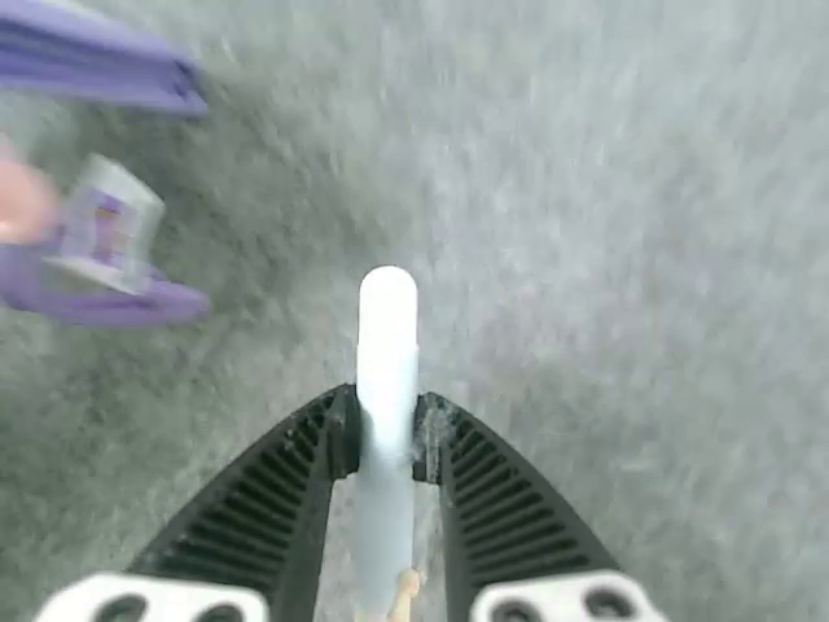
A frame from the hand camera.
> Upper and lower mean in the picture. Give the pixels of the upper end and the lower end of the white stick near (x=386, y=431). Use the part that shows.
(x=391, y=267) and (x=381, y=618)
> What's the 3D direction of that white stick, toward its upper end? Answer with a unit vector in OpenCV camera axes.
(0.03, -0.99, -0.15)
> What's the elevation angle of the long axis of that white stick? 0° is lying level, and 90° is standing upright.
20 degrees
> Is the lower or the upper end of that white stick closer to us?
Upper
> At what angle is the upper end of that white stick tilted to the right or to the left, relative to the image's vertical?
Right by 2 degrees
